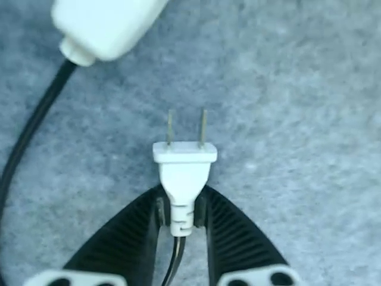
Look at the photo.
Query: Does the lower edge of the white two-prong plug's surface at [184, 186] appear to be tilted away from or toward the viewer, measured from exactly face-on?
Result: Away
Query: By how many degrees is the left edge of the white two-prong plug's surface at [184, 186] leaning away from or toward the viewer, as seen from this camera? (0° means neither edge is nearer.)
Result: 0°
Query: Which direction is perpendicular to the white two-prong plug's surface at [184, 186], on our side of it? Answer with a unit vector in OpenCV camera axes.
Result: [0.02, 0.35, -0.94]
